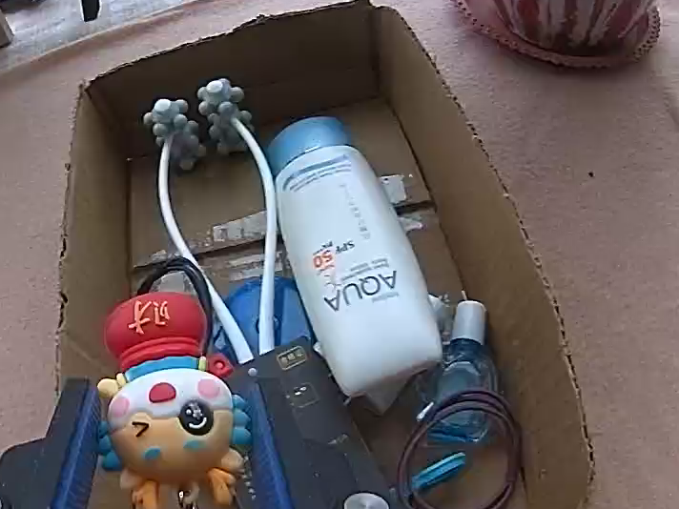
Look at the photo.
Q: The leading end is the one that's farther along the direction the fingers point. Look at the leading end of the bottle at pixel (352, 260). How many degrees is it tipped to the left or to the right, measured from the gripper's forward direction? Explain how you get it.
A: Ends: upper (298, 121); lower (399, 402)
Axis, lower to upper (right, down, forward): x=-0.26, y=-0.73, z=0.63
Fingers: x=-0.27, y=-0.27, z=0.92
Result: left by 5°
